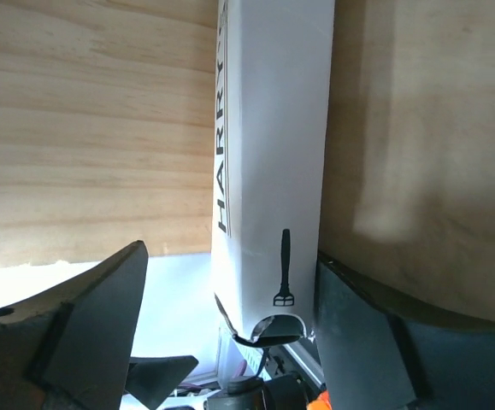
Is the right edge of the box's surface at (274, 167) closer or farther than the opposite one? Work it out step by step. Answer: Normal (right, down, forward): (0.16, 0.13, -0.98)
Result: farther
